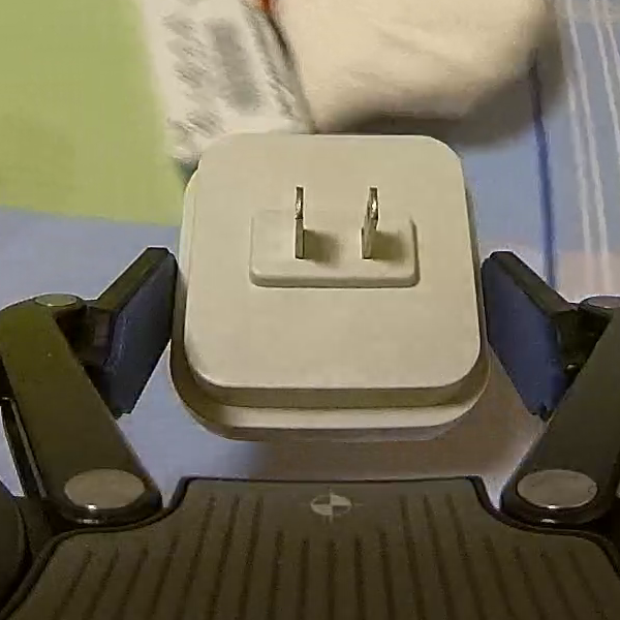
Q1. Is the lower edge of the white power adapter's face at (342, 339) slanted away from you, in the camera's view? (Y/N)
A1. N

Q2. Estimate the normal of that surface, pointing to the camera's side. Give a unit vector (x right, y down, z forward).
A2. (-0.02, -0.38, -0.92)

